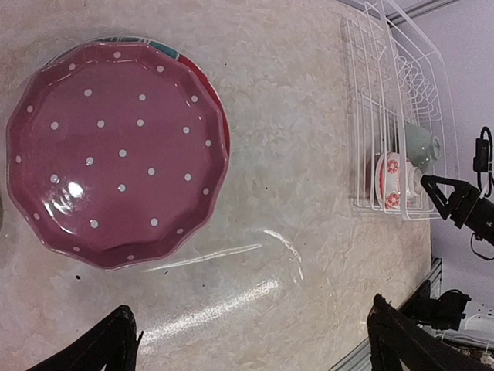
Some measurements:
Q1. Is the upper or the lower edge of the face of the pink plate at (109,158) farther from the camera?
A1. Upper.

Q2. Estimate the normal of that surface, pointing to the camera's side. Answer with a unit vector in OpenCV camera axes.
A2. (0.54, -0.08, -0.84)

